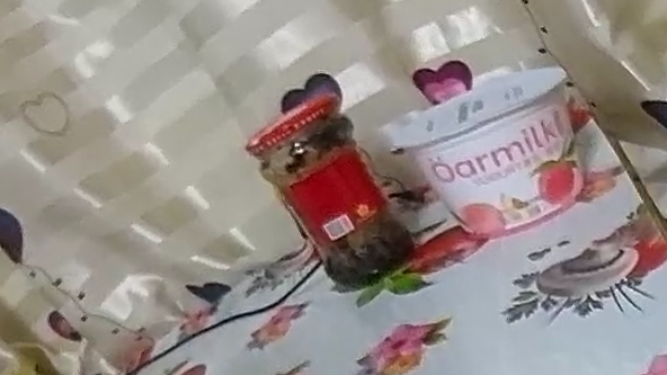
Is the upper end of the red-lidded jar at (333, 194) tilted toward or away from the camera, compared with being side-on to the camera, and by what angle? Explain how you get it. Ends: upper (288, 111); lower (379, 278)
Axis, lower to upper (right, down, forward): [-0.47, -0.85, -0.22]
Result: Toward by 14°
